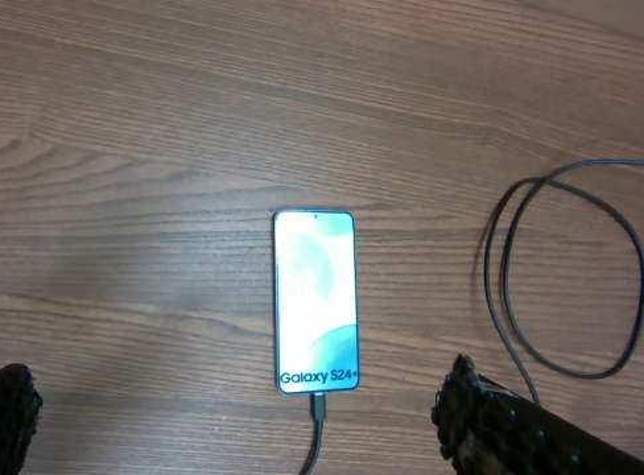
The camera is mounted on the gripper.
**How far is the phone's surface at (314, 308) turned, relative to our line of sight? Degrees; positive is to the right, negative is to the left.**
20

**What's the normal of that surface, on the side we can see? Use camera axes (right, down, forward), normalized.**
x=0.36, y=-0.11, z=-0.93

